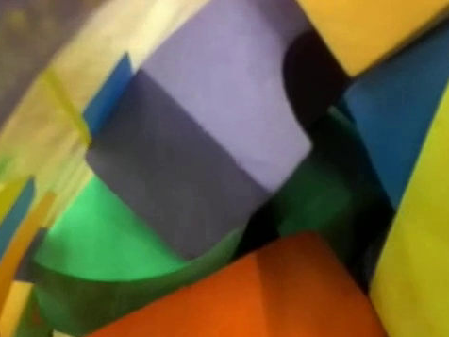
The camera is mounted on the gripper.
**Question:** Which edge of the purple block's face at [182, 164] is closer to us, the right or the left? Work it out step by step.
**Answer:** Normal (right, down, forward): (-0.37, 0.30, -0.88)
Result: the right edge

